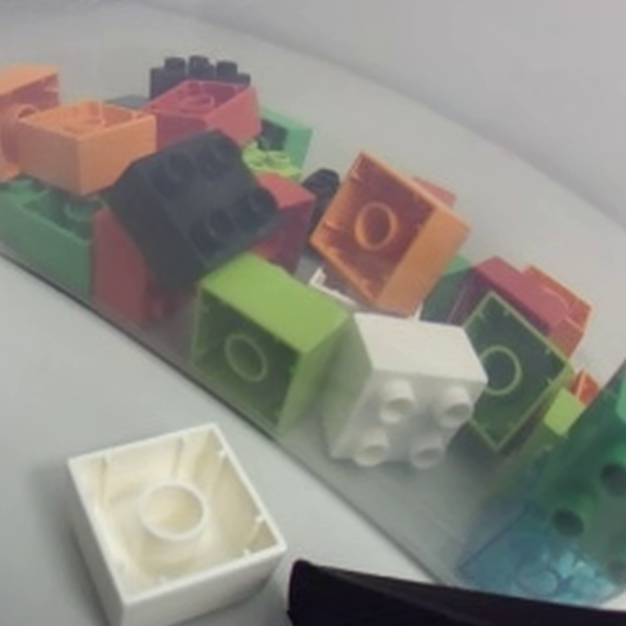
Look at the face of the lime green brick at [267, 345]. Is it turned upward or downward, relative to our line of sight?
Down.

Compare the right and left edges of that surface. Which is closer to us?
Right.

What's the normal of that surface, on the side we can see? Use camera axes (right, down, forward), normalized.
[-0.55, 0.46, -0.70]

